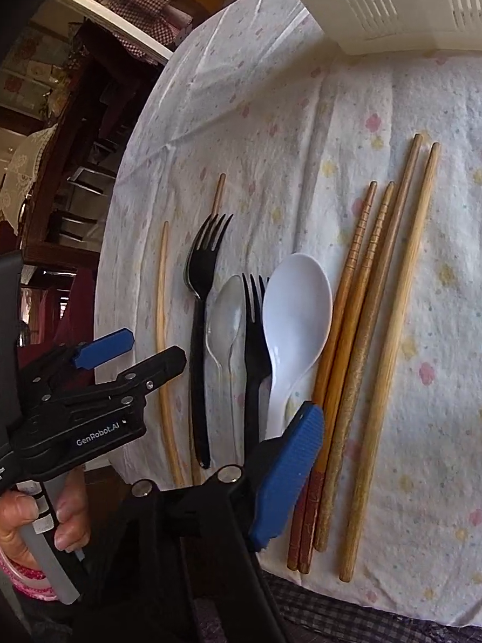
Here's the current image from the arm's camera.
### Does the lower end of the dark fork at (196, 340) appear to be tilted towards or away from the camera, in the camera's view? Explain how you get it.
Ends: lower (204, 468); upper (211, 212)
Axis, upper to lower (right, down, forward): [-0.07, 0.99, 0.14]
Result: Away

